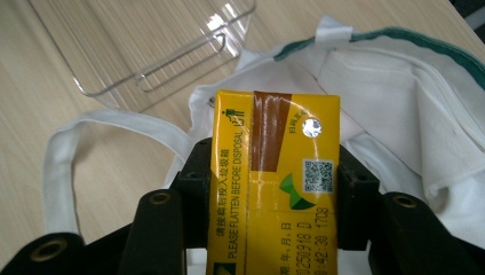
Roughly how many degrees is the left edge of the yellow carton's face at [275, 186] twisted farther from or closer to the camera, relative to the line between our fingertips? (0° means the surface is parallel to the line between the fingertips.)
farther by 1°

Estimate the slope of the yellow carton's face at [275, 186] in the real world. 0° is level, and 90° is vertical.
6°

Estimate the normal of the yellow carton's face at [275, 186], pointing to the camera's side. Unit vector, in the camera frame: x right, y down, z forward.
x=0.00, y=-0.09, z=-1.00

